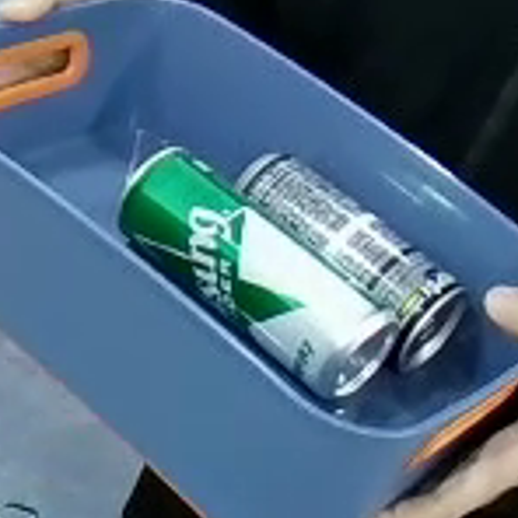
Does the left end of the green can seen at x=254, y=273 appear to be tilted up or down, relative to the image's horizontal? Up.
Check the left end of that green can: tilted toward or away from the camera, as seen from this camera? Away.
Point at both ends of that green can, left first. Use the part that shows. x=131, y=175 and x=372, y=377
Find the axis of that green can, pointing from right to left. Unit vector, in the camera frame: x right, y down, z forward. [-0.72, -0.60, 0.36]
